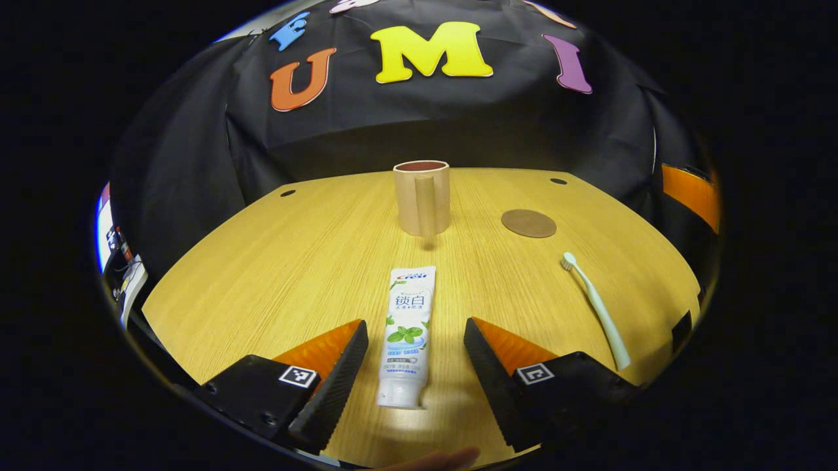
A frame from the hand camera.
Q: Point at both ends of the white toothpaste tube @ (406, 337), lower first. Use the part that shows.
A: (397, 408) and (414, 264)
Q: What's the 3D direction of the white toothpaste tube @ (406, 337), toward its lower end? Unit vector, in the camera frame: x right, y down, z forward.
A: (-0.05, 0.53, -0.85)
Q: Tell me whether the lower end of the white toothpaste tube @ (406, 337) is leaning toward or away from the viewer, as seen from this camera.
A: Toward
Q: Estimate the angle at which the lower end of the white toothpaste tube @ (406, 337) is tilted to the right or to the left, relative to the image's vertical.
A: Left by 7 degrees
